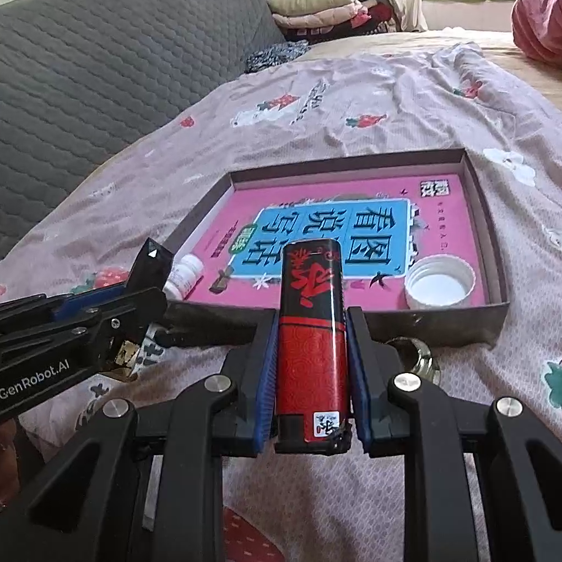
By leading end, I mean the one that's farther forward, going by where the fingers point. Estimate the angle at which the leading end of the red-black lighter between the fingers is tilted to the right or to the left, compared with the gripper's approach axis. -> to the right by 1 deg
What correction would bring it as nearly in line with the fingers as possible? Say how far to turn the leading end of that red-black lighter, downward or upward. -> turn it downward by 35 deg
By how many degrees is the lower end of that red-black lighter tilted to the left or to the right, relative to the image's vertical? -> to the left by 1 deg
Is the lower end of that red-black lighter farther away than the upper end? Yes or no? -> no
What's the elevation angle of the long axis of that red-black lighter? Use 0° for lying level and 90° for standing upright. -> 11 deg
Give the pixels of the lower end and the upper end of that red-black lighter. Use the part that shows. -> (311, 454) and (314, 239)
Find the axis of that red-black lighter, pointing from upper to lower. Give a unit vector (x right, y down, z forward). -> x=-0.07, y=0.85, z=-0.52
